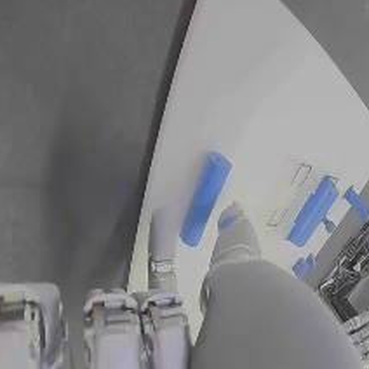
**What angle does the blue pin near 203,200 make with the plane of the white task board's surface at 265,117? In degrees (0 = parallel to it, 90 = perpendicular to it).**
6 deg

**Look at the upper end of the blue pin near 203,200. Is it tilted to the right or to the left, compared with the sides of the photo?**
right

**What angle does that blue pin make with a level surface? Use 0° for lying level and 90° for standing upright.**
3 deg

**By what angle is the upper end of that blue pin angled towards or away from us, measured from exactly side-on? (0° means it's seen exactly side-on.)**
towards by 32 deg

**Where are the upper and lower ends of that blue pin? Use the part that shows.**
221,156 and 185,244

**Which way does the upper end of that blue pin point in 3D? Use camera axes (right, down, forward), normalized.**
[0.34, -0.79, -0.51]

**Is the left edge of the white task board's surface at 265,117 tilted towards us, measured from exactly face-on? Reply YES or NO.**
YES

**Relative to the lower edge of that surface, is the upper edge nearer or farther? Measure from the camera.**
nearer

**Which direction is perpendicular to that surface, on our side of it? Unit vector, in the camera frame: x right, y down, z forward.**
[0.46, 0.52, -0.72]

